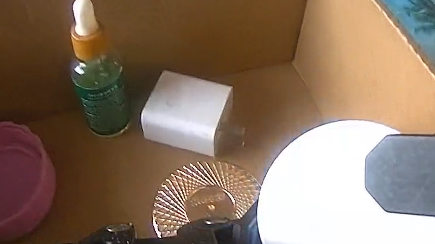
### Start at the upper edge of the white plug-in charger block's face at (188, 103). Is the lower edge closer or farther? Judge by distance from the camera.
closer

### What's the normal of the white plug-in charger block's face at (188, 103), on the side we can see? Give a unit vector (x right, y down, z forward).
[-0.02, -0.56, -0.83]

